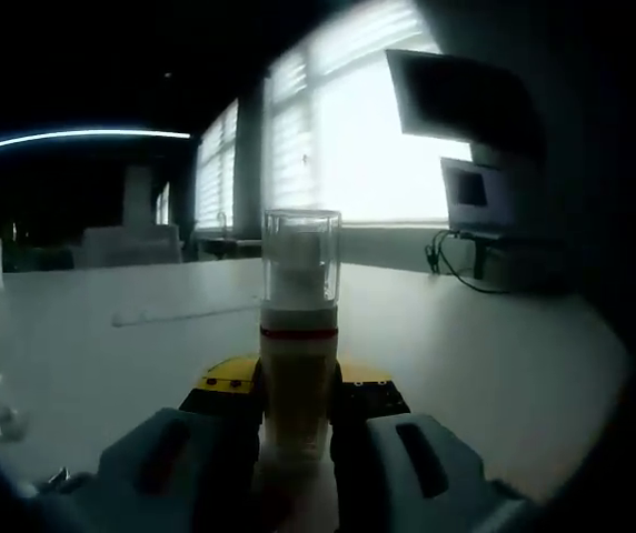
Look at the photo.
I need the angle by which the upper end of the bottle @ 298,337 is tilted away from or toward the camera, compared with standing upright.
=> away from the camera by 6°
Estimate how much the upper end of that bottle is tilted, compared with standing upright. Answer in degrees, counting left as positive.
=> 2
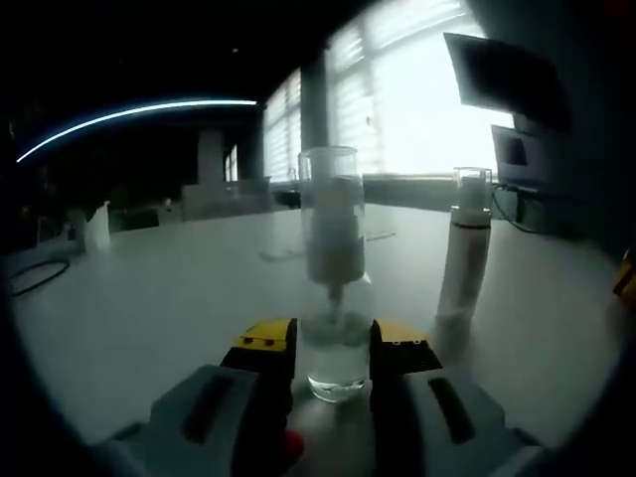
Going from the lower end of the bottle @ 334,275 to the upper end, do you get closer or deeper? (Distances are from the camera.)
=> closer
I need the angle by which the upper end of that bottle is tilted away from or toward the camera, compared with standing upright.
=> away from the camera by 5°
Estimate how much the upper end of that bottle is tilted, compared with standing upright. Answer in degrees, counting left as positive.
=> 0
